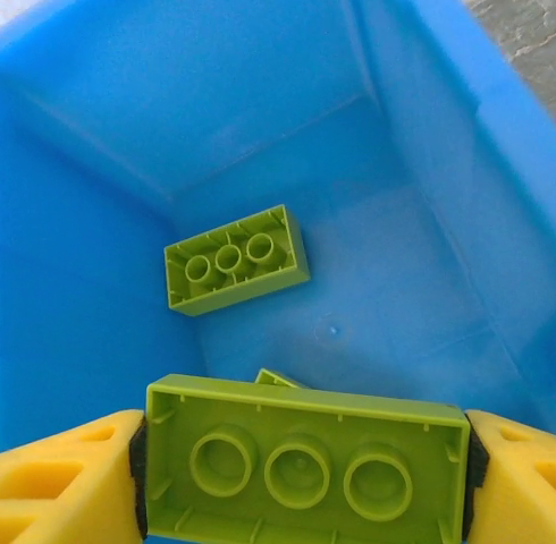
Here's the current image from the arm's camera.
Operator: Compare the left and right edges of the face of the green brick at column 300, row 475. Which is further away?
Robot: Left
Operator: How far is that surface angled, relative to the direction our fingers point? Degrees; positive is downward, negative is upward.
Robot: -24
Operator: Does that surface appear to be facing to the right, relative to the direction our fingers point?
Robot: No
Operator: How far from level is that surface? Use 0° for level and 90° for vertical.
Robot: 23°
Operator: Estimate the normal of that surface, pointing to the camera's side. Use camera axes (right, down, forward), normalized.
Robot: [-0.20, 0.03, -0.98]
